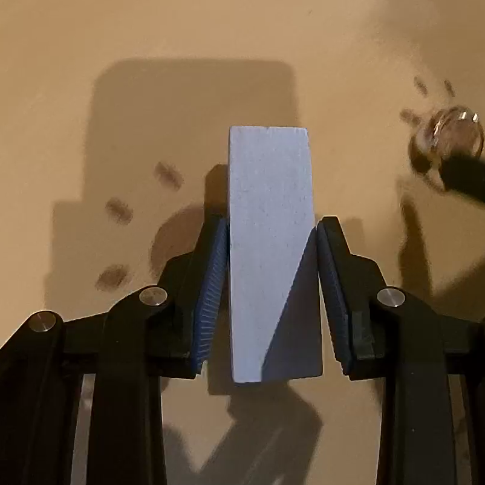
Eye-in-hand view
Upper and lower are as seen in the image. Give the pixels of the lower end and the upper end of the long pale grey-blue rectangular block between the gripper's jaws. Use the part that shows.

(278, 383) and (267, 124)

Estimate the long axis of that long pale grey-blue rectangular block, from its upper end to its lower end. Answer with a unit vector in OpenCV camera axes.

[0.02, 0.99, -0.13]

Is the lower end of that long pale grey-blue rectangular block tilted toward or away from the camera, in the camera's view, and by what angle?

Toward by 6°.

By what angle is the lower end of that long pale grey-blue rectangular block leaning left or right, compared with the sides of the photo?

Right by 3°.

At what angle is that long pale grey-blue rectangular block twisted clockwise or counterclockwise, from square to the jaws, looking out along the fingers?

Counterclockwise by 3°.

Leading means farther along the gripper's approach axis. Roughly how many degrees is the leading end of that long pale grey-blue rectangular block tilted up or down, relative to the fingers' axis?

Up by 50°.

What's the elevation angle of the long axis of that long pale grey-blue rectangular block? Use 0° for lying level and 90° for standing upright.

2°.

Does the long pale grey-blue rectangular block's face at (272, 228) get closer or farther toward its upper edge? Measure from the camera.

Farther.

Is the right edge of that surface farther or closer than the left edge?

Farther.

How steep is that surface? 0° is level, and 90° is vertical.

5°.

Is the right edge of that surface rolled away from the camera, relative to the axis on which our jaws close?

Yes.

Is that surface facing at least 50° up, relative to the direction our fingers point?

No.

